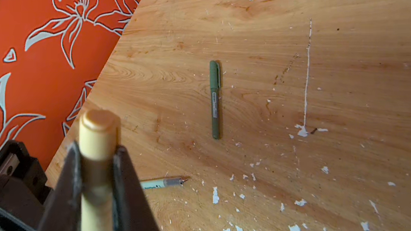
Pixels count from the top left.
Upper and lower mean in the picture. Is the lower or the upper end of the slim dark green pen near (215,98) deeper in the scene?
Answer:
Upper
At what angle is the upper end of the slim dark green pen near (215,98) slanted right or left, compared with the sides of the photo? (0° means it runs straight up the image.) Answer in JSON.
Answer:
{"direction": "left", "degrees": 1}
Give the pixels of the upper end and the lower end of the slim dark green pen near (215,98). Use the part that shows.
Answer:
(214,60) and (215,139)
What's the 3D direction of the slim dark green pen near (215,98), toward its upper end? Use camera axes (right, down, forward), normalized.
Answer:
x=0.07, y=-0.89, z=0.44
